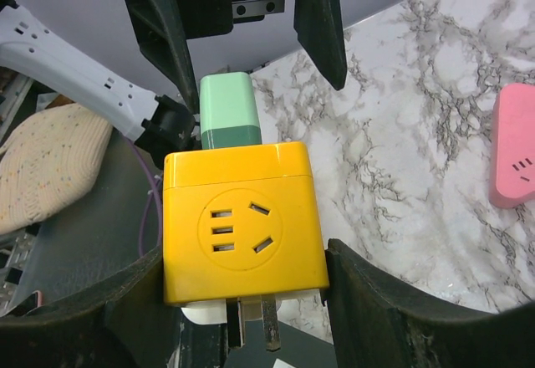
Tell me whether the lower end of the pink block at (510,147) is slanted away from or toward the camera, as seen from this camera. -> Toward the camera.
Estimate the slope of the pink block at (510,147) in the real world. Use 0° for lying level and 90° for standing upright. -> 9°.
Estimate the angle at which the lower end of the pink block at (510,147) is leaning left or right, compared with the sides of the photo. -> 2° left.
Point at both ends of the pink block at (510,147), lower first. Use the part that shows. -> (508,207) and (512,83)
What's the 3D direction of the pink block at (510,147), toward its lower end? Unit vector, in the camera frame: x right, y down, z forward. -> (-0.23, 0.92, -0.32)
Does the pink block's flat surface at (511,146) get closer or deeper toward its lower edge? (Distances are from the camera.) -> Closer.
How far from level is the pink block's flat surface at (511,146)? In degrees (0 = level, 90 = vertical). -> 10°.
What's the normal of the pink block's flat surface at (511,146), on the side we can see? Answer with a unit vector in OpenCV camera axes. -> (-0.40, -0.39, -0.83)
